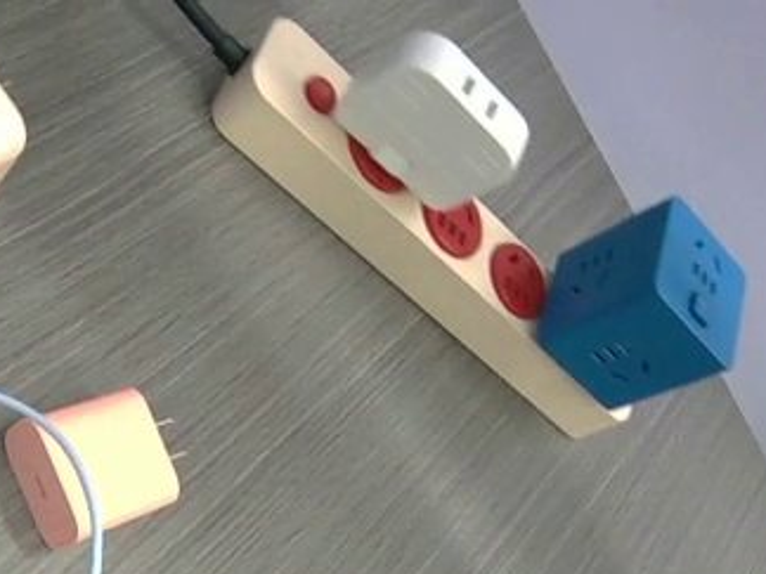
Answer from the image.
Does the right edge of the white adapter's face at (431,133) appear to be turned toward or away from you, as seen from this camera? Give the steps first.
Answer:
Normal (right, down, forward): (-0.32, 0.73, -0.61)
Result: Toward me.
